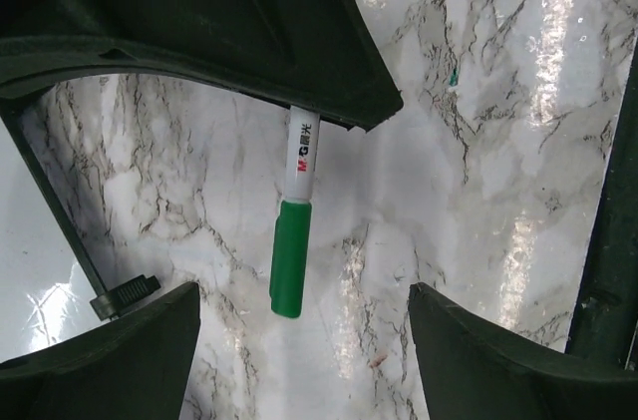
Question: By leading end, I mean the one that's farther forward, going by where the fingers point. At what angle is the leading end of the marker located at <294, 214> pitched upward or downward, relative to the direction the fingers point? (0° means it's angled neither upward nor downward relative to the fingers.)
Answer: 53° up.

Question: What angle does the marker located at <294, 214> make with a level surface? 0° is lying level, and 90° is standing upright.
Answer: 1°.

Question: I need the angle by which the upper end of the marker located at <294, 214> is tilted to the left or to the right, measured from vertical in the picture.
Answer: 6° right.

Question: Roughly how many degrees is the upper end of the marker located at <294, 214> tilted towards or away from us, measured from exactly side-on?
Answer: 9° towards.

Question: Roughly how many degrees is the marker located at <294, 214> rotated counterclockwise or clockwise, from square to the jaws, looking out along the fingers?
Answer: 9° CW.

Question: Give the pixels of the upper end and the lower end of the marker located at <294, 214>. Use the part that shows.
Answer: <306, 108> and <283, 317>

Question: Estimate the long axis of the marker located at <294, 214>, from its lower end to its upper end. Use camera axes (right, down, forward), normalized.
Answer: (0.12, -0.98, -0.13)

